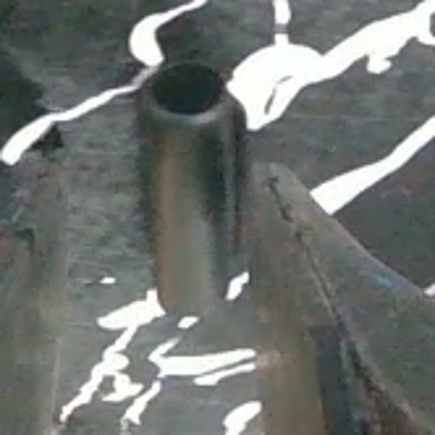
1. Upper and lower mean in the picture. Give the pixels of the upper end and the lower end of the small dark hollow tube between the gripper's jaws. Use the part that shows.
187,61 and 198,315
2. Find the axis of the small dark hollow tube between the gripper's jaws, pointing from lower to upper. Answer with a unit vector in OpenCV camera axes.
x=-0.01, y=-0.61, z=-0.79
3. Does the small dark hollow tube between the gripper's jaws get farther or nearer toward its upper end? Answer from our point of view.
Nearer.
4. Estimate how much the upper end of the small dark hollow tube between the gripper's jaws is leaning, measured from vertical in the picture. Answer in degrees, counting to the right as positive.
-3
